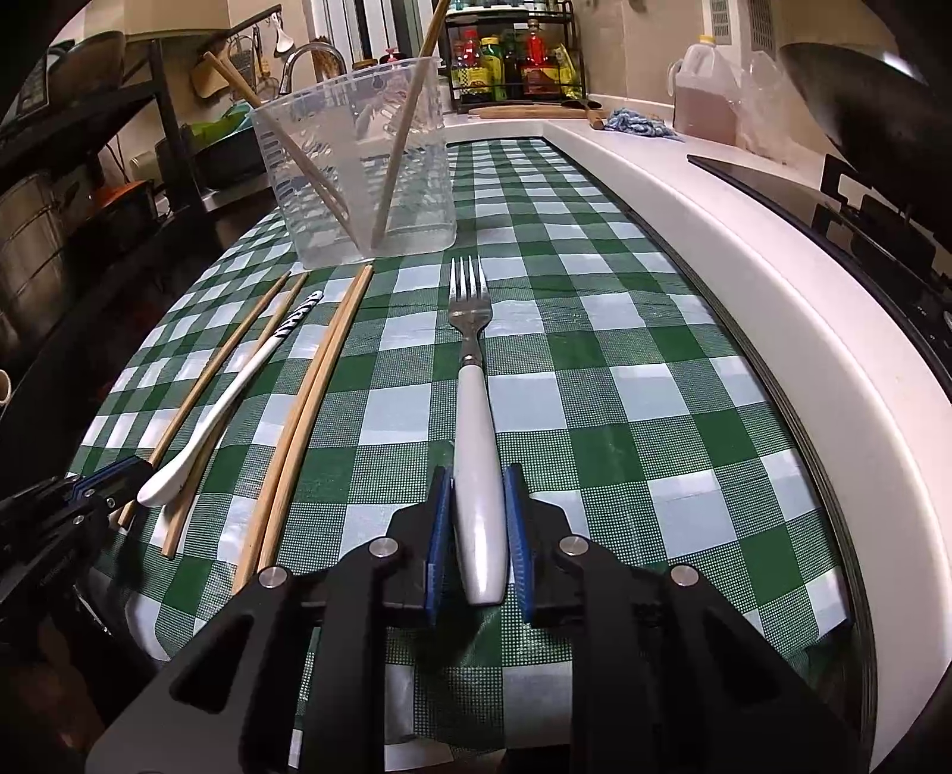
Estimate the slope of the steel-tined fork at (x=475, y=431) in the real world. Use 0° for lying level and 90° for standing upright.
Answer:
3 deg.
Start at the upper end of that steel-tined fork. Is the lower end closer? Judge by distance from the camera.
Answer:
Yes.
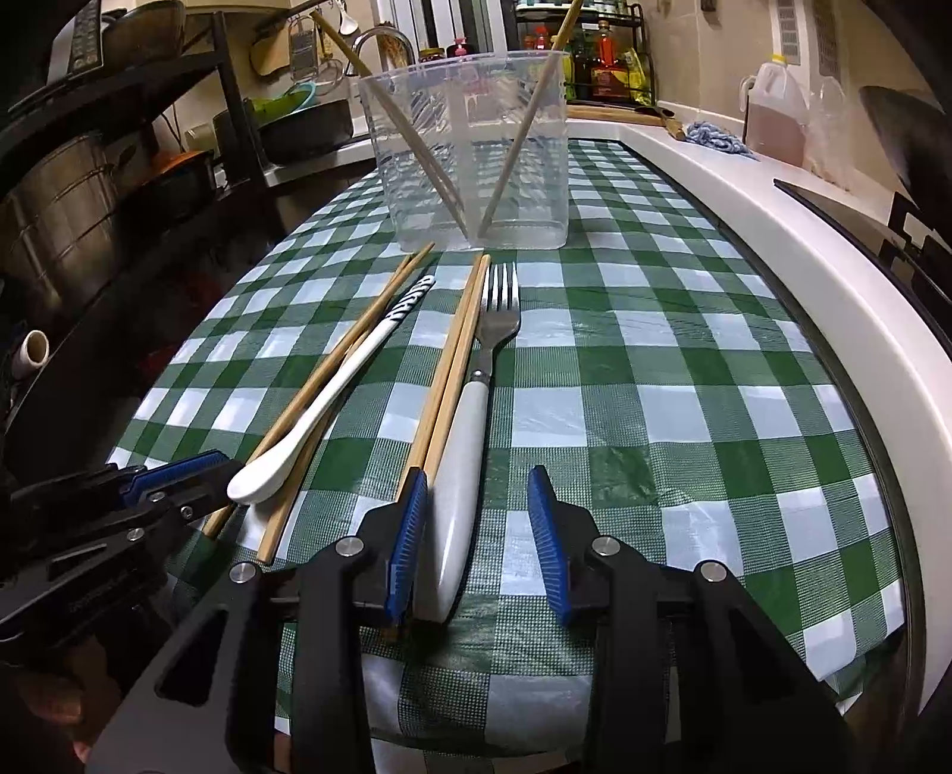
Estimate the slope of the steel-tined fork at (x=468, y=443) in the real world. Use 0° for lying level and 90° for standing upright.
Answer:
3 deg.
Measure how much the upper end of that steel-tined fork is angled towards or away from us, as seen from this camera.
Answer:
Away from us by 48 deg.
